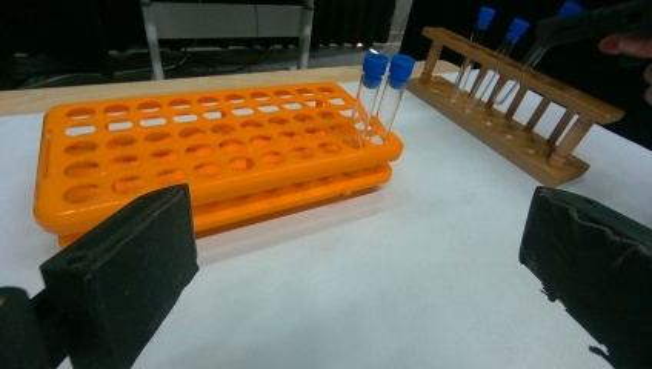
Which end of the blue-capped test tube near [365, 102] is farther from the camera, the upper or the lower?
lower
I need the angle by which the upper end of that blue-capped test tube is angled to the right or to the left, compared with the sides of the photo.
13° right
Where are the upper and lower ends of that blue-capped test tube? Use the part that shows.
[376, 53] and [355, 148]
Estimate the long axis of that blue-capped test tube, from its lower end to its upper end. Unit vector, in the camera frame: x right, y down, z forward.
(0.12, -0.72, -0.68)
